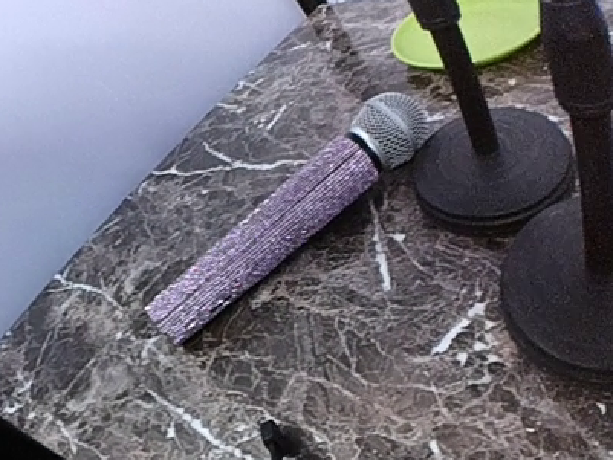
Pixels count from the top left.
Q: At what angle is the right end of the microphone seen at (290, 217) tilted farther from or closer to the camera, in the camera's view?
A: Farther by 7°
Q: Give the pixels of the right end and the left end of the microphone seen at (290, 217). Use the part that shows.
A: (419, 102) and (161, 331)
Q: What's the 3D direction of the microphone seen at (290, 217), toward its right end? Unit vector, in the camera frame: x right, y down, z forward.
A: (0.75, -0.66, 0.11)
